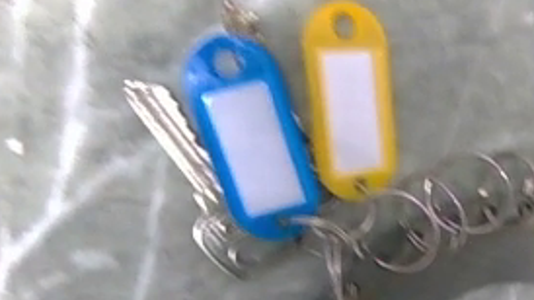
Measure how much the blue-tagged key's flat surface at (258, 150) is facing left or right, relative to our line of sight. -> right by 6°
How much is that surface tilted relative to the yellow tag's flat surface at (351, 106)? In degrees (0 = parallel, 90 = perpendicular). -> 3°
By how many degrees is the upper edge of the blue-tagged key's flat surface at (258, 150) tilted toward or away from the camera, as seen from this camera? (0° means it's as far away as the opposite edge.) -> toward the camera by 7°
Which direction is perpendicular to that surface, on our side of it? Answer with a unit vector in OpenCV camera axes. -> x=0.12, y=0.12, z=-0.99
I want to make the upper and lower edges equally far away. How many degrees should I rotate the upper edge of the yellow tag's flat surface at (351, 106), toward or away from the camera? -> turn it away from the camera by 4°
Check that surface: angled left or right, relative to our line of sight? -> right
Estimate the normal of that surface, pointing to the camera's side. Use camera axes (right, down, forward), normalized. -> x=0.18, y=0.11, z=-0.98
